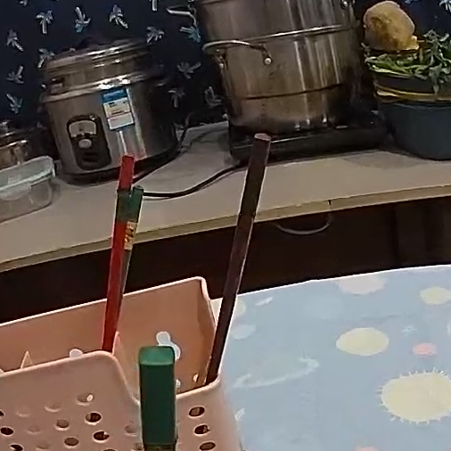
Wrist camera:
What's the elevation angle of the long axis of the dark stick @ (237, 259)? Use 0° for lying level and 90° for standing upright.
67 degrees.
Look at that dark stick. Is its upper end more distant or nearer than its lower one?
Nearer.
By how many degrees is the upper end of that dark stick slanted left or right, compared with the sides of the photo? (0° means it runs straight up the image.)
12 degrees right.
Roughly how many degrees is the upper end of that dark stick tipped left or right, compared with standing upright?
21 degrees right.
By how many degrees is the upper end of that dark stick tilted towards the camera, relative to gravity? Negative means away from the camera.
8
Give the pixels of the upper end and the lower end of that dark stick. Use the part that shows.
(263, 134) and (209, 384)
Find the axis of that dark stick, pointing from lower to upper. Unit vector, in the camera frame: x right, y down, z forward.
x=0.17, y=-0.88, z=-0.45
